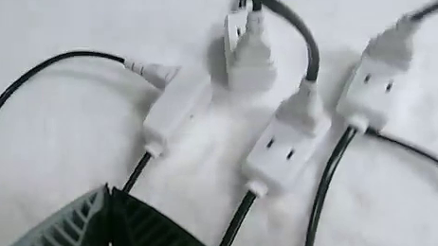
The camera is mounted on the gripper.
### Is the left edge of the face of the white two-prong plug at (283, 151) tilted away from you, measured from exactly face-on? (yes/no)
no

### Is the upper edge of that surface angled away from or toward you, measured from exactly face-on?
away

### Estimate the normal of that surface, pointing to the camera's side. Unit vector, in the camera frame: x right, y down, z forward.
[0.07, -0.40, -0.91]

